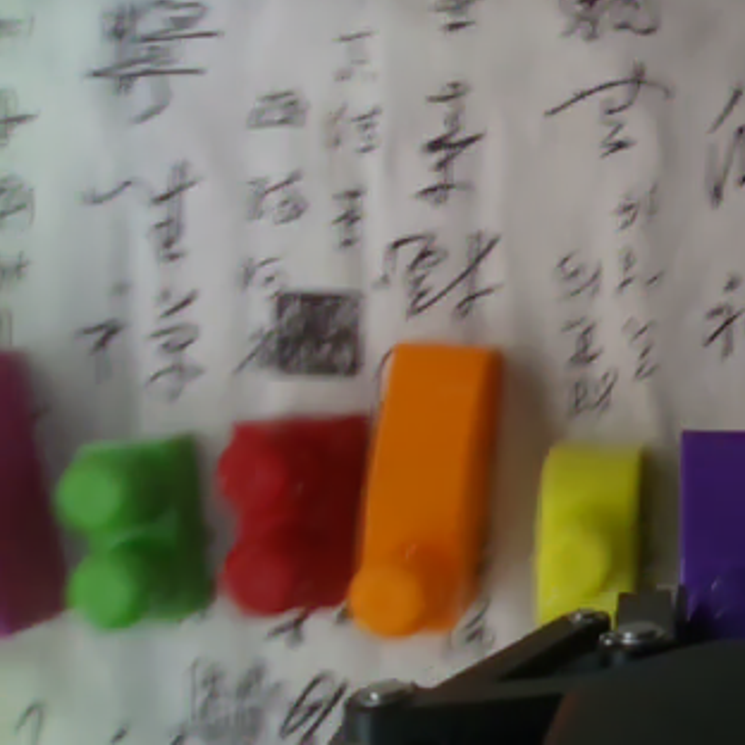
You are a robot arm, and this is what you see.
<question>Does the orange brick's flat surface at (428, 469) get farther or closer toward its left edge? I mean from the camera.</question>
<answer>Farther.</answer>
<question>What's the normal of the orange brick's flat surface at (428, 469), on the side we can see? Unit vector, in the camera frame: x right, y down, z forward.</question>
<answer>[-0.26, -0.19, -0.95]</answer>
